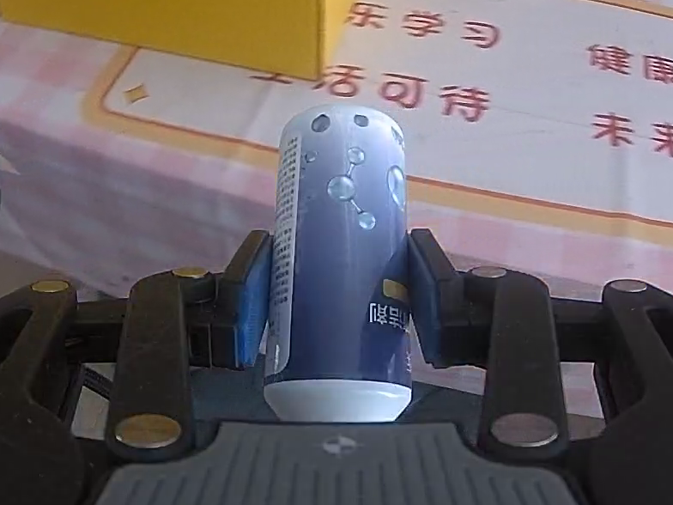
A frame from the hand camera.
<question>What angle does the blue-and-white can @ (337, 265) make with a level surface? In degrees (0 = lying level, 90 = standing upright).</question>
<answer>7°</answer>
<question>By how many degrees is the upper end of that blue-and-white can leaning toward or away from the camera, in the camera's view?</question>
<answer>Away by 24°</answer>
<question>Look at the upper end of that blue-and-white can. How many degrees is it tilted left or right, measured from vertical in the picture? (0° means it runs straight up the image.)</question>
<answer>Right by 3°</answer>
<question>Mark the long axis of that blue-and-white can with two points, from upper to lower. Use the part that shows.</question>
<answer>(345, 104) and (329, 425)</answer>
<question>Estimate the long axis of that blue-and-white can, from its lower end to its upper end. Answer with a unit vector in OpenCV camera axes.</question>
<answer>[0.05, -0.91, 0.41]</answer>
